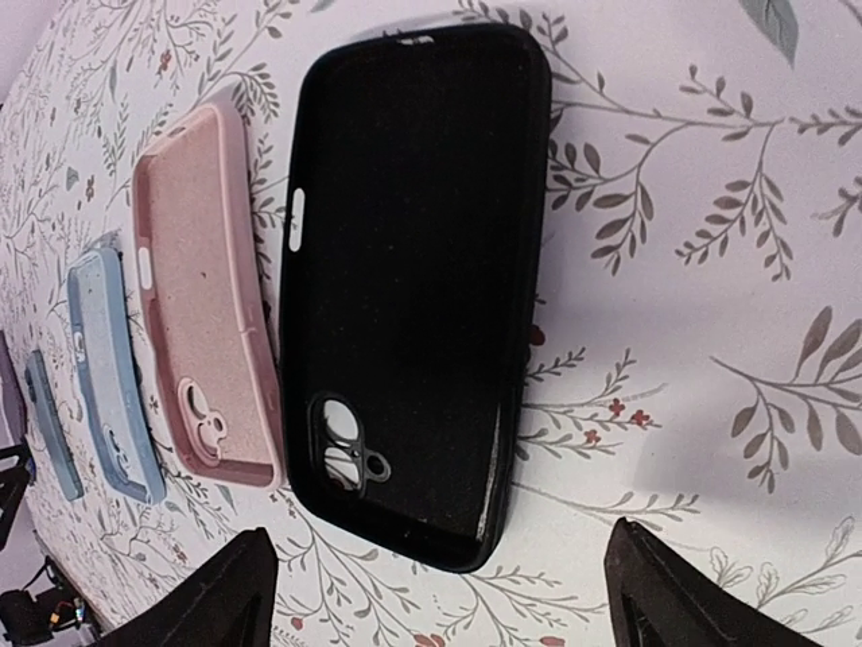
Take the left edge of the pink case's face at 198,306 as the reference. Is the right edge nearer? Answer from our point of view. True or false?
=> True.
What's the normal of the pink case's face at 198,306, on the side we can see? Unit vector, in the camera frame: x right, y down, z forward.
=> [-0.44, 0.14, -0.89]
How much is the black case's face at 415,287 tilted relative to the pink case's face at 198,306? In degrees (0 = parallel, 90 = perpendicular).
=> 3°.
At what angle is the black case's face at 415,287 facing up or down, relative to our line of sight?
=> Down by 6°.
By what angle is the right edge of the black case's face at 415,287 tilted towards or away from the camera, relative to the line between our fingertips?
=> Towards by 28°.
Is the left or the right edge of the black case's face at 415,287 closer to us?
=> Right.
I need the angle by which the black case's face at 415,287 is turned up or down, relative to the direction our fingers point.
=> Up by 16°.
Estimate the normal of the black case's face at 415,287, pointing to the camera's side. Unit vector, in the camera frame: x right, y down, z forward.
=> [-0.48, 0.16, -0.86]
